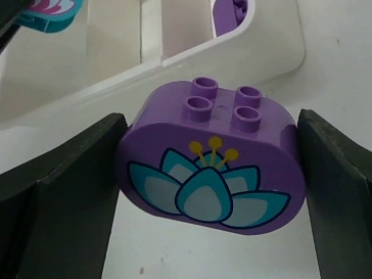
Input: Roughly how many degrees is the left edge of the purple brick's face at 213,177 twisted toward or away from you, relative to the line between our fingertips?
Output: Away from me by 5°
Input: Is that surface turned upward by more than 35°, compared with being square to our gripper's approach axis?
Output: No
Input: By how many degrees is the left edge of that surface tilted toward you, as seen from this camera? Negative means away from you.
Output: -9
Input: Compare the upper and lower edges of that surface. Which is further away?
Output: The lower edge
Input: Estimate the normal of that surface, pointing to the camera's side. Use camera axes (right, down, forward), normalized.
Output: x=-0.17, y=0.63, z=-0.76
